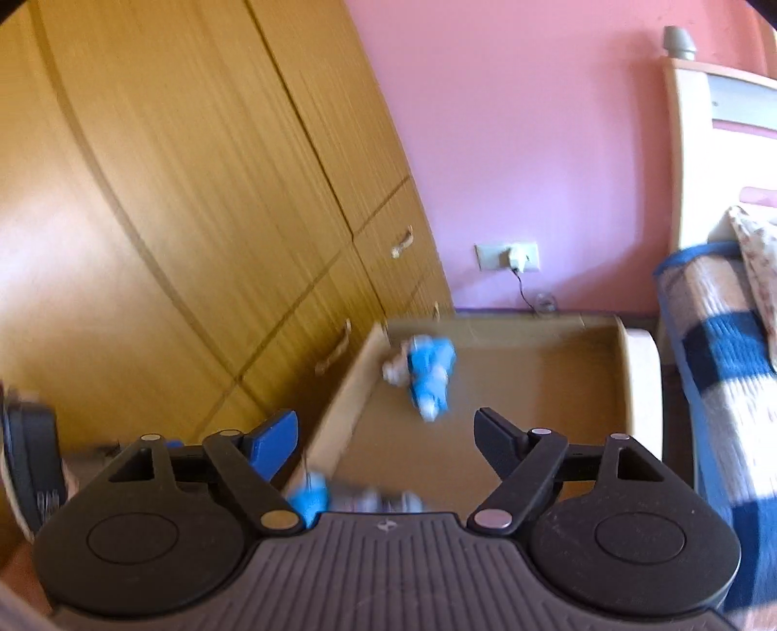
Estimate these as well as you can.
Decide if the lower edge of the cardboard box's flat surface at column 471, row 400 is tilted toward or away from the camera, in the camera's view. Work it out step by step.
Normal (right, down, forward): (-0.34, -0.74, -0.59)
Result: Toward the camera
